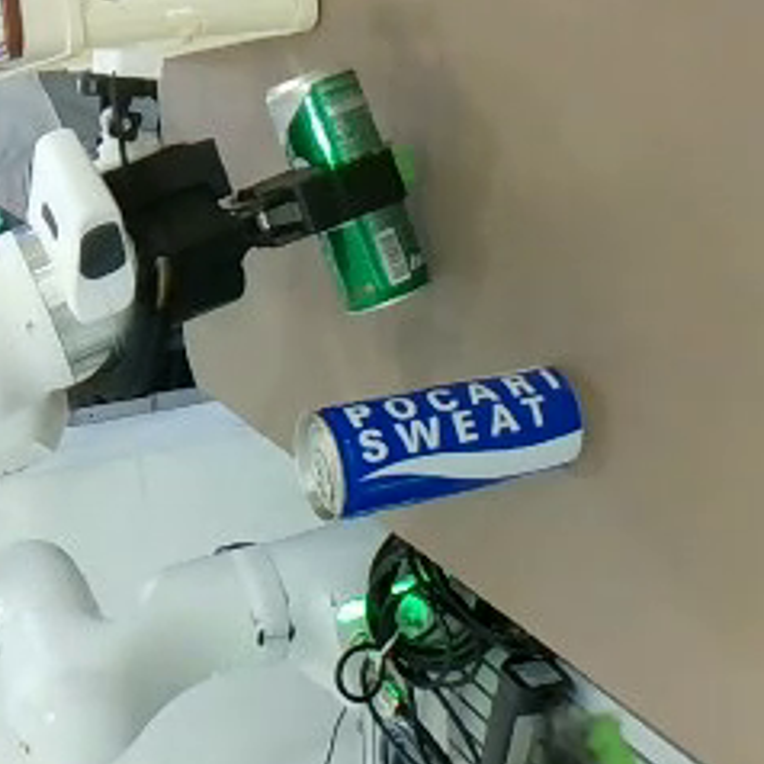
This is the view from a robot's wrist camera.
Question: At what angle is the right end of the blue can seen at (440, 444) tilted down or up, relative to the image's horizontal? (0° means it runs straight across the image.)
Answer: up by 11 degrees

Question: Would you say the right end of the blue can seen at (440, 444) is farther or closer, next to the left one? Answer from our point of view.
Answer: farther

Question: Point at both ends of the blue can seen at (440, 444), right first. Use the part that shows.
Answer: (582, 416) and (299, 471)

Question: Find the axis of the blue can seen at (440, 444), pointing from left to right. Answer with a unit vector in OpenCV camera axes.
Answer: [0.92, -0.16, 0.36]

